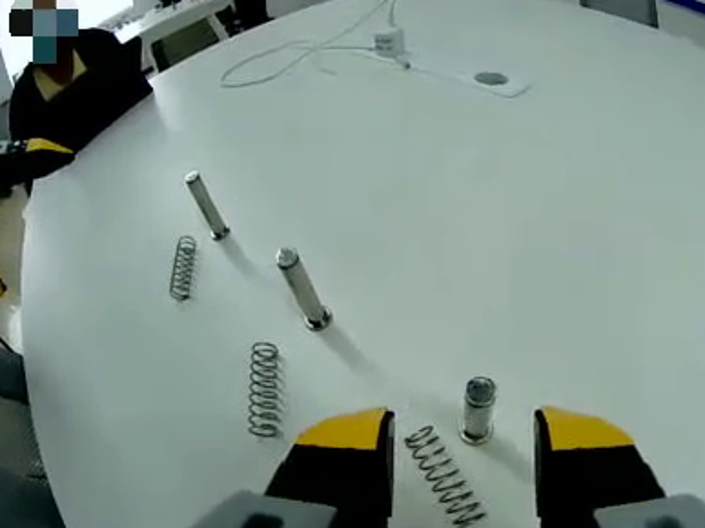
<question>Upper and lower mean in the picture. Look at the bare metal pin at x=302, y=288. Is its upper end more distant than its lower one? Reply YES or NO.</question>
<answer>NO</answer>
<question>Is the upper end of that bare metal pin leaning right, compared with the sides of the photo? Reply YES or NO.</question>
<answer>NO</answer>
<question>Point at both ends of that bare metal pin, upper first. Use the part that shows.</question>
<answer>x=283, y=248 and x=323, y=328</answer>
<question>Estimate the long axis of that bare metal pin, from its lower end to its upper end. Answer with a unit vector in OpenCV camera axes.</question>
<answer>x=-0.19, y=-0.63, z=-0.75</answer>
